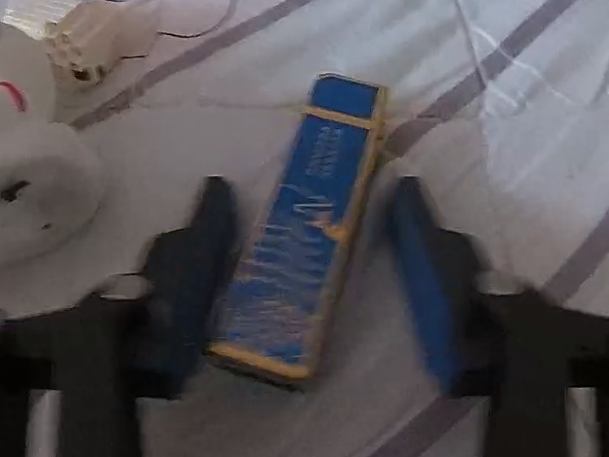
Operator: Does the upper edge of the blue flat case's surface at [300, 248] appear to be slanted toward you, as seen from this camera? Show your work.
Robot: Normal (right, down, forward): x=-0.02, y=-0.44, z=-0.90
Result: no
